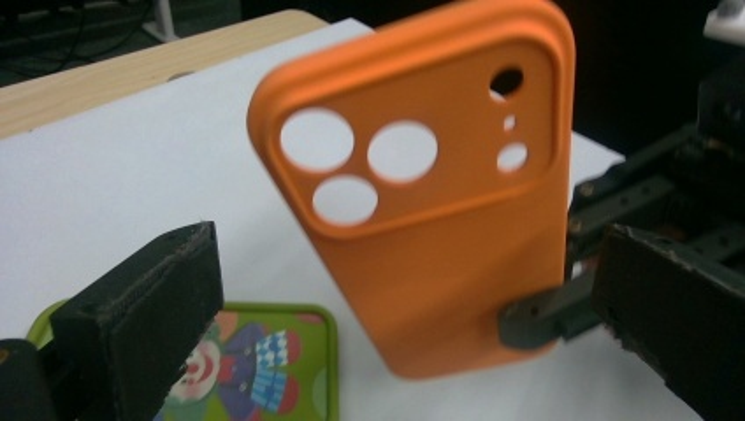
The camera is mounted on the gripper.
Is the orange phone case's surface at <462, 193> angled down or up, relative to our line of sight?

Down

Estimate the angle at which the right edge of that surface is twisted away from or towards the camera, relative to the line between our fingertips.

6° away from the camera

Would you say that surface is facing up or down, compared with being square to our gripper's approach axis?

Down

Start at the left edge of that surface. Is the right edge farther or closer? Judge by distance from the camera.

Farther

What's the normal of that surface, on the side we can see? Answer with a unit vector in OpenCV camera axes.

x=0.11, y=0.57, z=-0.81

